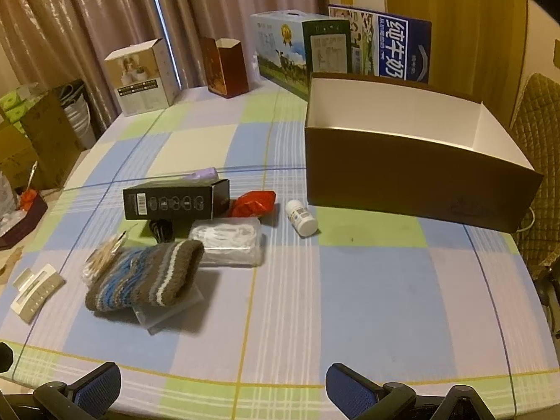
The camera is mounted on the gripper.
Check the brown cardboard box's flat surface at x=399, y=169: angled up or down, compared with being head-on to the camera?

down

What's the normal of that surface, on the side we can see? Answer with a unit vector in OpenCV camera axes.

x=-0.14, y=0.66, z=-0.73

